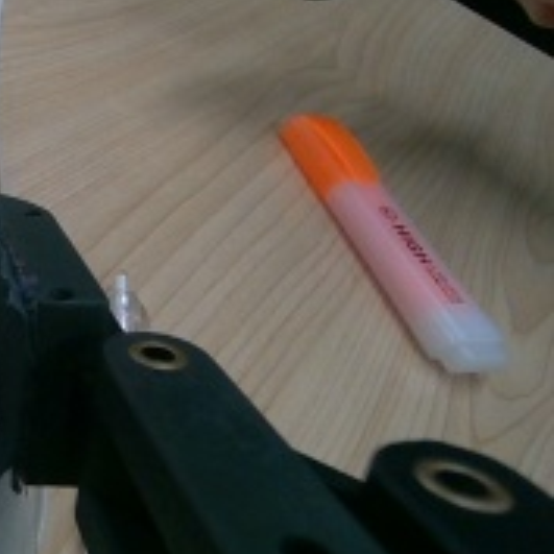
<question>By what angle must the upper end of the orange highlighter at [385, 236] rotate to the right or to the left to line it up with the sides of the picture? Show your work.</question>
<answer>Ends: upper [299, 112]; lower [483, 374]
Result: Turn it right by 35 degrees</answer>
